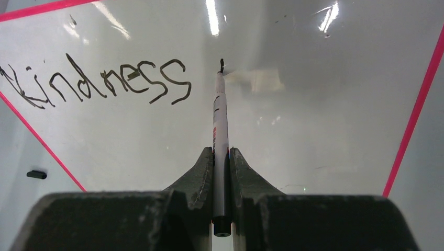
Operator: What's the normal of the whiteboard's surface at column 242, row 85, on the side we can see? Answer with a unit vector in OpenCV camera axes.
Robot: x=-0.16, y=0.59, z=-0.79
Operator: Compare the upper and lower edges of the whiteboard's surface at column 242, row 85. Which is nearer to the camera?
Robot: The upper edge
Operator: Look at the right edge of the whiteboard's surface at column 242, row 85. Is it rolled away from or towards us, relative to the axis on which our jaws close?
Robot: Towards us
